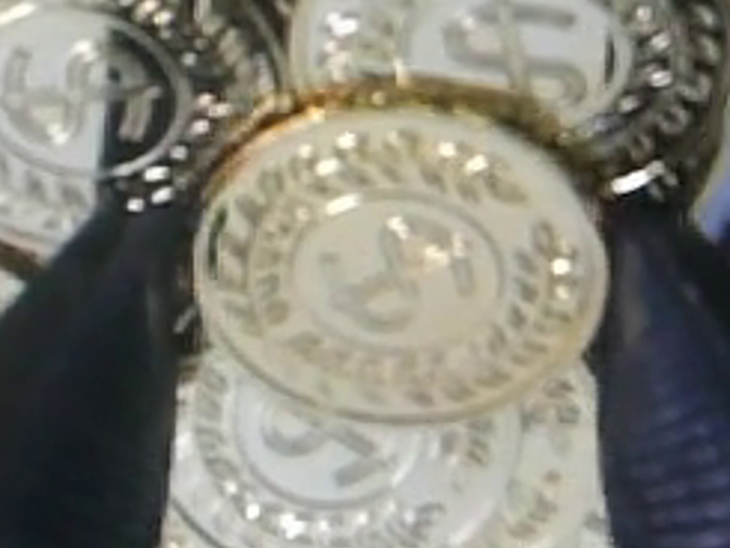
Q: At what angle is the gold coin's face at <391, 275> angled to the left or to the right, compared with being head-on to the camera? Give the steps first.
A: Normal (right, down, forward): (-0.10, 0.61, -0.79)
Result: left by 6 deg
